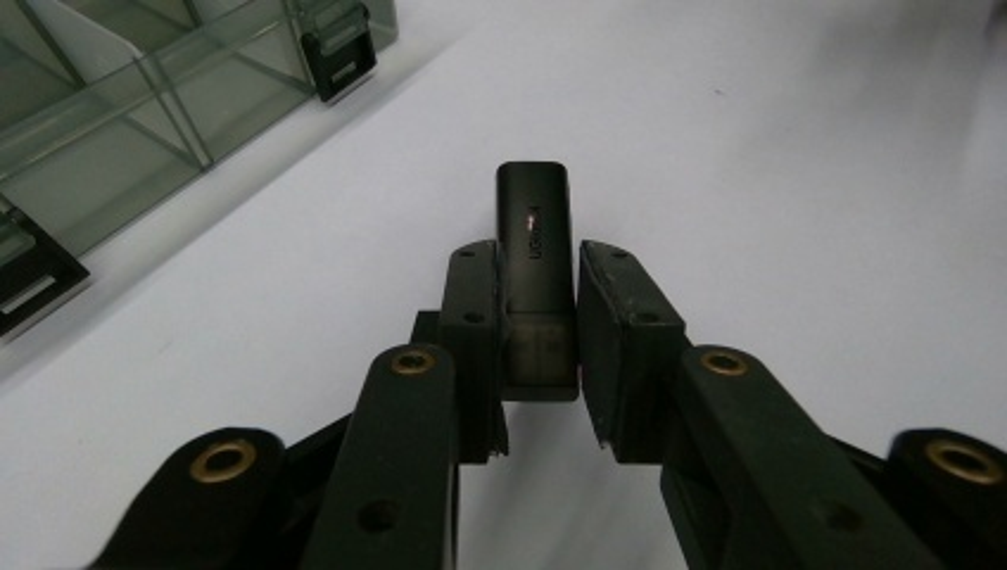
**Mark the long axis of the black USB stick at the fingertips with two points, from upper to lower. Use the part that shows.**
column 525, row 161 and column 545, row 401

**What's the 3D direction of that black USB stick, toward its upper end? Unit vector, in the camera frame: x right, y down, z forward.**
x=-0.04, y=-0.88, z=0.48

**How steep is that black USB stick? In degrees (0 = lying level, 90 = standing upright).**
5 degrees

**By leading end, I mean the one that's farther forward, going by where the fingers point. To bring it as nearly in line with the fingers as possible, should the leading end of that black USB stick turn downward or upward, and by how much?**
turn it down by 44 degrees

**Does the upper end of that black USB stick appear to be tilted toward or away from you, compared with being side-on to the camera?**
away

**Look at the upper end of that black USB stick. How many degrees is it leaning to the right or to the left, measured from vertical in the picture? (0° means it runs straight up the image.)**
left by 5 degrees

